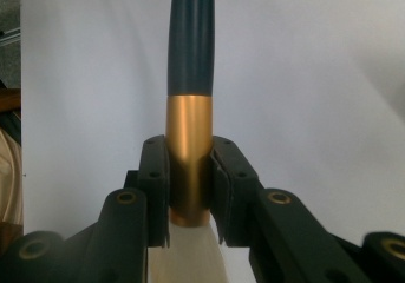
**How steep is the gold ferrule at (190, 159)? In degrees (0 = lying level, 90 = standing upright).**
45 degrees

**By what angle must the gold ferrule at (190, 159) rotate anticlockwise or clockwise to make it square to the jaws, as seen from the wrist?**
turn it 4 degrees clockwise

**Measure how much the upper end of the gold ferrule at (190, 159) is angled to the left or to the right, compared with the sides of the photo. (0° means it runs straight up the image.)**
1 degree left

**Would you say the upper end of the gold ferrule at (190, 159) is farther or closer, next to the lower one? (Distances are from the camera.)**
closer

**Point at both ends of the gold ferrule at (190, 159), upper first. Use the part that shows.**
(188, 95) and (191, 225)

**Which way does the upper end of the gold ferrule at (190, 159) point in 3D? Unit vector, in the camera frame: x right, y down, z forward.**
[-0.01, -0.93, -0.38]

